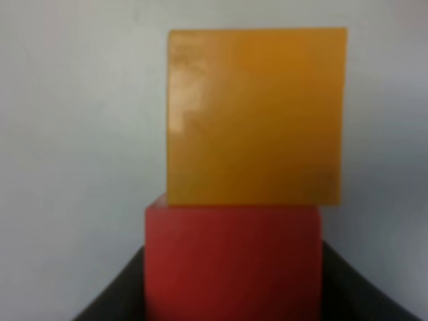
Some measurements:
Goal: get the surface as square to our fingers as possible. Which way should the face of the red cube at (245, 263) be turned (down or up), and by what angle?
Turn it 18 degrees down

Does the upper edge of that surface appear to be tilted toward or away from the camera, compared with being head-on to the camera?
Toward

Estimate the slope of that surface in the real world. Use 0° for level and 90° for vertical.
1 degree

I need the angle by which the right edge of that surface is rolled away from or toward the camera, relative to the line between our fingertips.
2 degrees toward

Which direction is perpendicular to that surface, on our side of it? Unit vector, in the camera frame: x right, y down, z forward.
[0.00, 0.07, -1.00]

